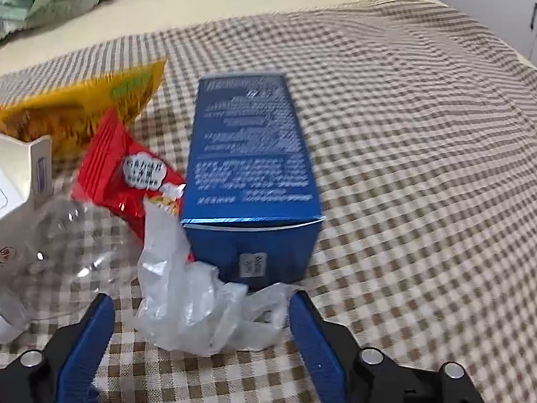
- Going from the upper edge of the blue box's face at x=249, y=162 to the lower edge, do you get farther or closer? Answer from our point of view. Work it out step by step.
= Normal (right, down, forward): [0.05, -0.64, -0.77]
Result: Closer
